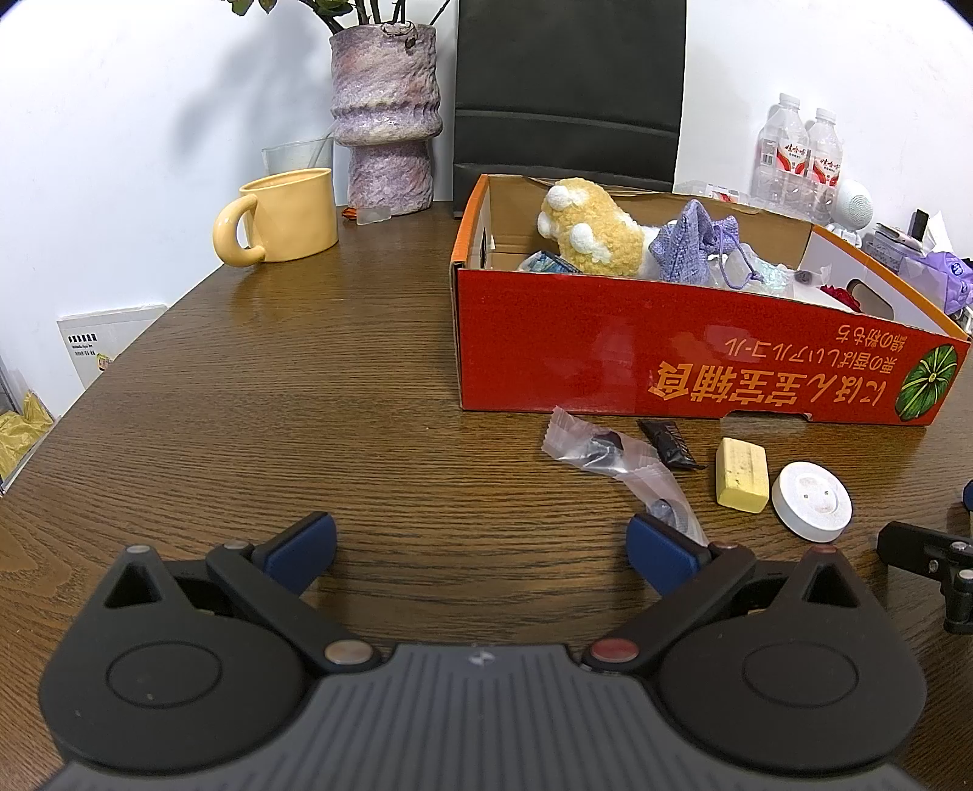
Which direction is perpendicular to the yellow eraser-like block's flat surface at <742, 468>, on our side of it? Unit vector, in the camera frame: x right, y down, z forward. [0.01, -0.79, -0.62]
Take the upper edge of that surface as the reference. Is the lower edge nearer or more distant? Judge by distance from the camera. Nearer.
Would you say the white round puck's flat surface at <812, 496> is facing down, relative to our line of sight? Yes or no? No.
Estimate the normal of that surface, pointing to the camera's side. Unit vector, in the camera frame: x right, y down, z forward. [0.02, -0.79, -0.62]
